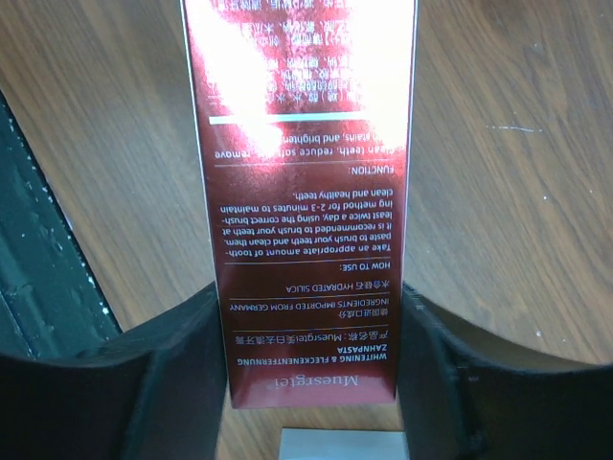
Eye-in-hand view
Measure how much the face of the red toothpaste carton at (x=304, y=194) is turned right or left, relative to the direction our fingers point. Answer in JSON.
{"direction": "right", "degrees": 2}
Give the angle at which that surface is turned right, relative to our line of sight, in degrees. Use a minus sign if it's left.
0
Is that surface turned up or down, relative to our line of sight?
Down
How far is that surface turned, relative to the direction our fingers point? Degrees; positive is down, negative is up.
-33
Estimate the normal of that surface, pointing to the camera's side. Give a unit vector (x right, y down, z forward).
[0.01, 0.28, -0.96]
